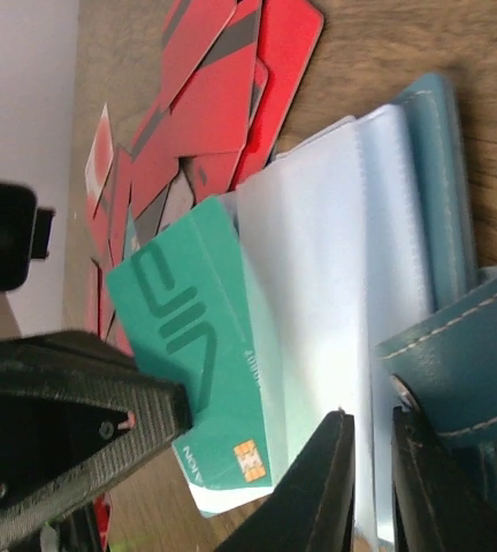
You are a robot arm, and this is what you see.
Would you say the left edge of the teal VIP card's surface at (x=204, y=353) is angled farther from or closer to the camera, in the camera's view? Farther
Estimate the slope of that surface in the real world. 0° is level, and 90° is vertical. 29 deg
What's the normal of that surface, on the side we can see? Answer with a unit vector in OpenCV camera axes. (-0.56, 0.01, -0.83)
